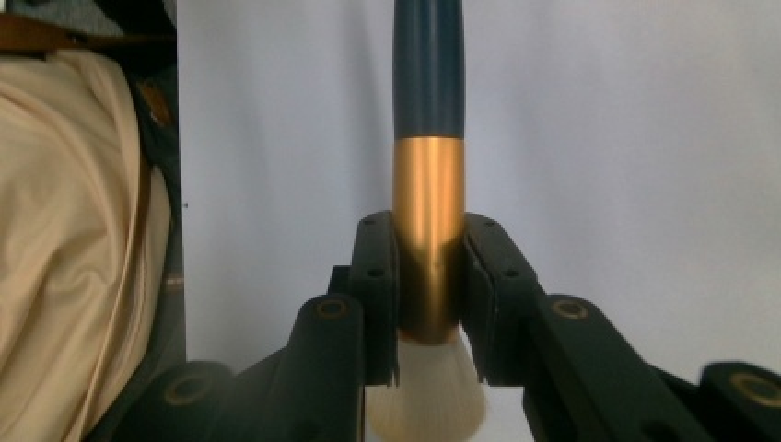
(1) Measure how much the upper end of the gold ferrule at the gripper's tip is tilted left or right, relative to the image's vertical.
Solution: 0°
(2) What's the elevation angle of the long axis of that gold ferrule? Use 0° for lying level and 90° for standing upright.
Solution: 15°
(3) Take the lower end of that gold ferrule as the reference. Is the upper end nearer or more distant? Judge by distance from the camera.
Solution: nearer
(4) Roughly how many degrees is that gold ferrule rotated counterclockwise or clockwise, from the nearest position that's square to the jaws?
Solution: counterclockwise by 1°
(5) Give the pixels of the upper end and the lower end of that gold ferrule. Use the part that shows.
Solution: <429, 137> and <429, 343>
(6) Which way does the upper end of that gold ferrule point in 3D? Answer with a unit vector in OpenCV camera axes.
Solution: x=-0.01, y=-1.00, z=-0.09
